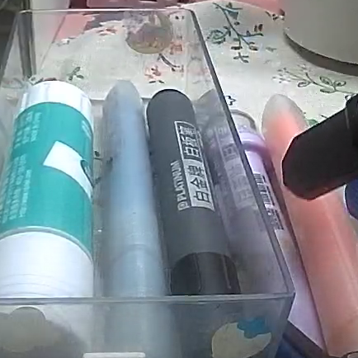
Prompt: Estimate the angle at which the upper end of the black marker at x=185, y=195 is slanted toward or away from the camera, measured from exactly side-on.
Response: away by 57°

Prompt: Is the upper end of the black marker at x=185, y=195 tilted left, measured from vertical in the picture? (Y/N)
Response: Y

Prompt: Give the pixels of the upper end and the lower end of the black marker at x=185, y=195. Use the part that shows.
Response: x=163, y=89 and x=206, y=300

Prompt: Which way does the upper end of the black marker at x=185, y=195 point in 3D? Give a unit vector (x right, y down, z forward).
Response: x=-0.11, y=-0.54, z=0.83

